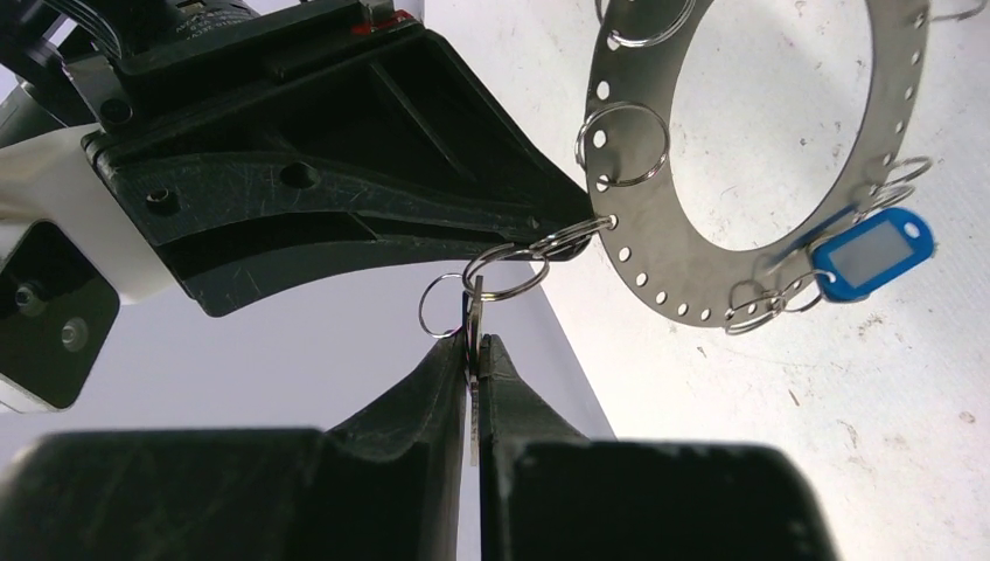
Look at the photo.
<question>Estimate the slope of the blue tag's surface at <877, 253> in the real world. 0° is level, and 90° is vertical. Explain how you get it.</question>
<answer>Normal (right, down, forward): x=-0.27, y=0.11, z=-0.96
Up: x=-0.90, y=0.34, z=-0.27
Result: 57 degrees</answer>
